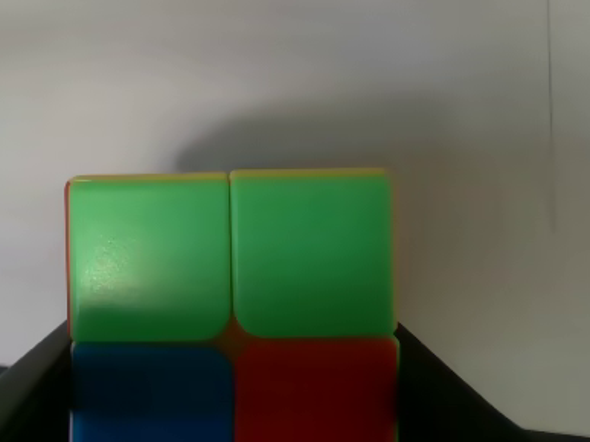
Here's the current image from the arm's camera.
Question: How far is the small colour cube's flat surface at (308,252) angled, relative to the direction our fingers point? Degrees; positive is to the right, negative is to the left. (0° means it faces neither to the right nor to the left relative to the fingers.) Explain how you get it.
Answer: Normal (right, down, forward): [0.16, -0.01, -0.99]
Fingers: [-0.08, -0.56, 0.83]
Result: 4

